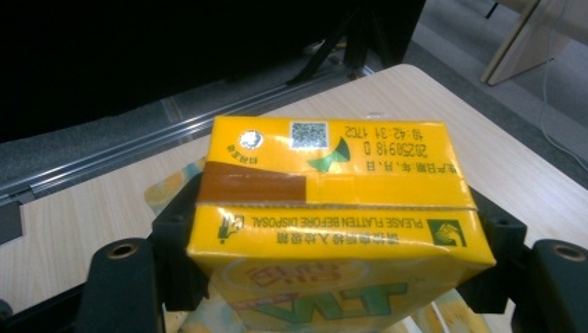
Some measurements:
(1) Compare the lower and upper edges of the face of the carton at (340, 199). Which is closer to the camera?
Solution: lower
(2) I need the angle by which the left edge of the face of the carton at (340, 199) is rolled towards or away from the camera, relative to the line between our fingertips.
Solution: 1° towards
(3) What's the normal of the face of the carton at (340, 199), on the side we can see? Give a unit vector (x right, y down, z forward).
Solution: x=0.02, y=-0.53, z=-0.85
